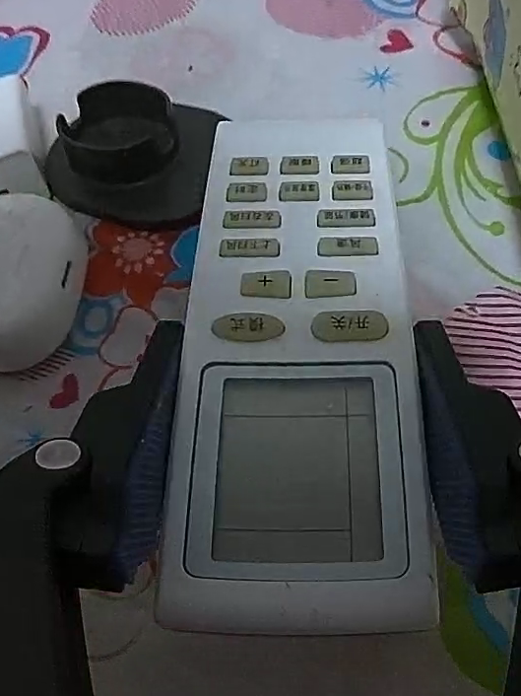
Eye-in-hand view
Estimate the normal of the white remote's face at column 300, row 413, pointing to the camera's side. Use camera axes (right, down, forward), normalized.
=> [-0.09, -0.50, -0.86]
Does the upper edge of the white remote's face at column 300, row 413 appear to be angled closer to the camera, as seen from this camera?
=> No.
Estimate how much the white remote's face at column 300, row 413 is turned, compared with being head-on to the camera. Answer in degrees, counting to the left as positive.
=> 3
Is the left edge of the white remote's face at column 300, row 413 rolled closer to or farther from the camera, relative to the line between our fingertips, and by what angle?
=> 3° farther.
